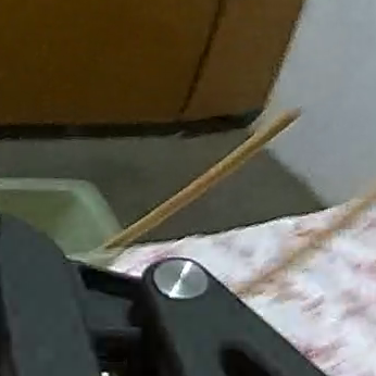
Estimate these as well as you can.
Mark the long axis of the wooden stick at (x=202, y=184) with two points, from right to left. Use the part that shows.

(x=298, y=108) and (x=101, y=253)

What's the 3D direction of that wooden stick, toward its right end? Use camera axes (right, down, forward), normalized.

x=0.69, y=-0.48, z=-0.54

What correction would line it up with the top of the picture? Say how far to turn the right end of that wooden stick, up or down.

turn it down by 36°

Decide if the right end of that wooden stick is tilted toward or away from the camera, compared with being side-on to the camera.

toward

